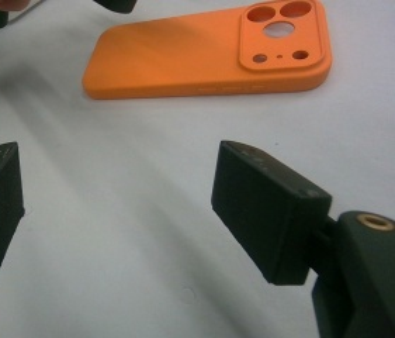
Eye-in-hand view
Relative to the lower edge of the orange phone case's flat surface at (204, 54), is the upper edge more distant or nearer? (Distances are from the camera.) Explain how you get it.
Normal (right, down, forward): (-0.09, -0.54, -0.84)
Result: More distant.
